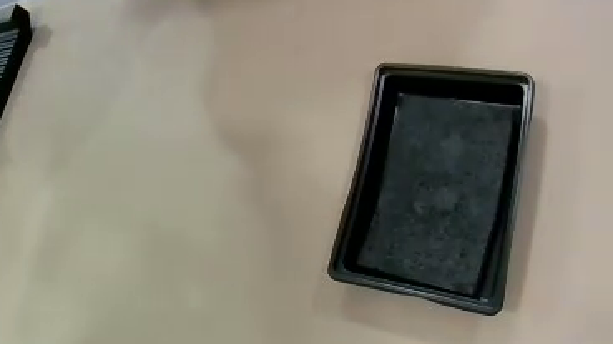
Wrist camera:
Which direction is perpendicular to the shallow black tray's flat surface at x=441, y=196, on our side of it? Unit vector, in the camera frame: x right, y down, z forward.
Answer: (-0.41, -0.42, -0.81)
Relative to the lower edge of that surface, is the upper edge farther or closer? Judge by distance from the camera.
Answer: farther
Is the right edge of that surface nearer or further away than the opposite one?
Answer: nearer
